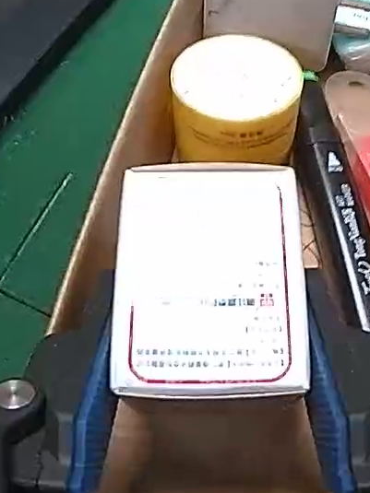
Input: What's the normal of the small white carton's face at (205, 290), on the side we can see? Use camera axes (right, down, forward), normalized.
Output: [-0.03, -0.39, -0.92]
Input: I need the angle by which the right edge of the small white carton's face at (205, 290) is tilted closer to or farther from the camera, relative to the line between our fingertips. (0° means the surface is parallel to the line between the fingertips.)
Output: 0°
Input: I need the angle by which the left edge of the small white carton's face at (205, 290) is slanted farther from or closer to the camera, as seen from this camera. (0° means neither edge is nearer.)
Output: 0°
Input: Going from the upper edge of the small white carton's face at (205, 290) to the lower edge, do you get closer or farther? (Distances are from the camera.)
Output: closer
